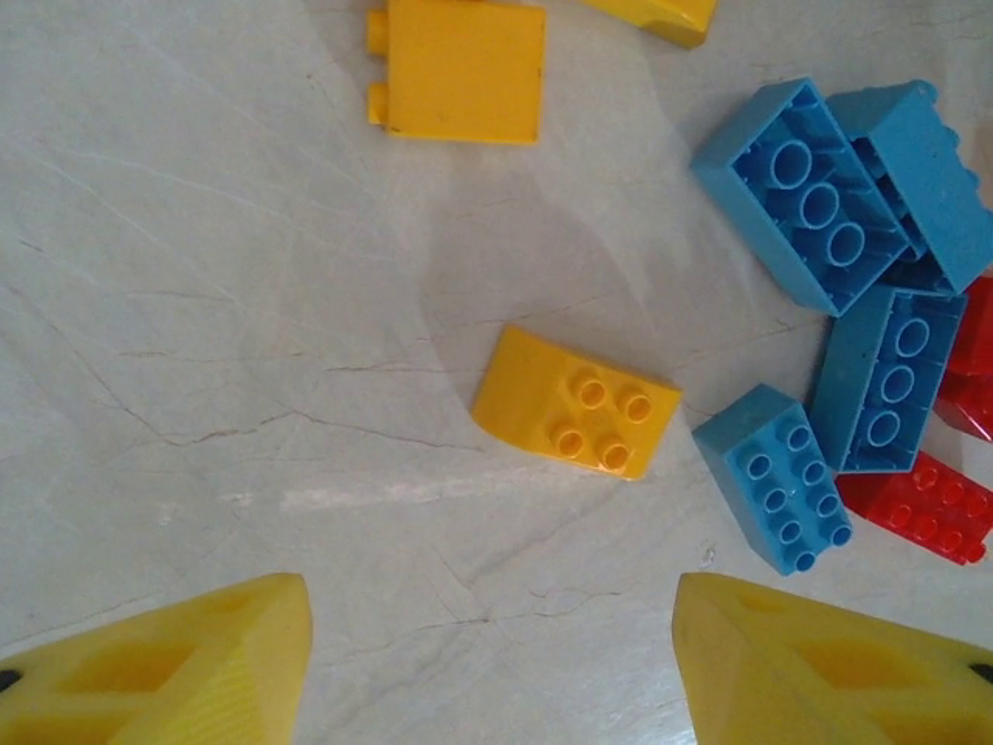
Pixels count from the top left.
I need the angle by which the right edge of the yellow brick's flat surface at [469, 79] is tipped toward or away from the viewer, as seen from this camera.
13 degrees away from the viewer.
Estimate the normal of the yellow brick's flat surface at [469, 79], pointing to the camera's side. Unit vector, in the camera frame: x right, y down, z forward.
x=0.26, y=0.33, z=-0.91
